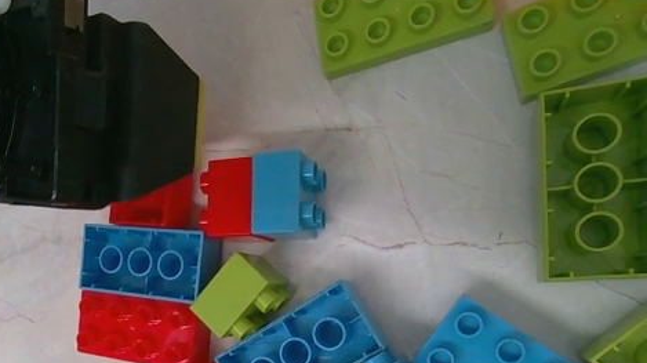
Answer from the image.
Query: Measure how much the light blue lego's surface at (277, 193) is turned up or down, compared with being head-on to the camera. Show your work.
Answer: Normal (right, down, forward): [-0.21, -0.20, -0.96]
Result: Up by 11°
